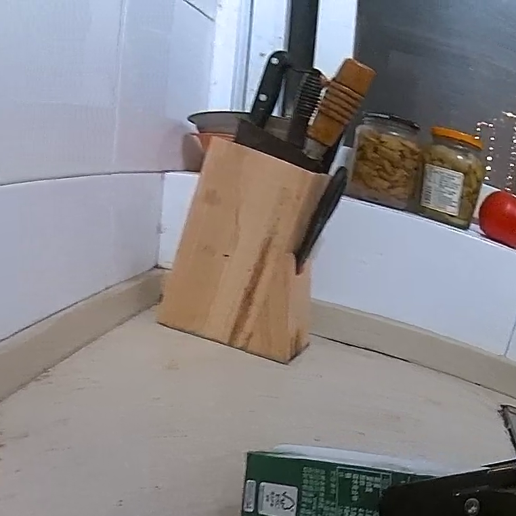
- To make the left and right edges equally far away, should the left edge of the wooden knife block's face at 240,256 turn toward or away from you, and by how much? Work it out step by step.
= Normal (right, down, forward): x=-0.40, y=0.13, z=-0.91
Result: Turn it toward me by 25°
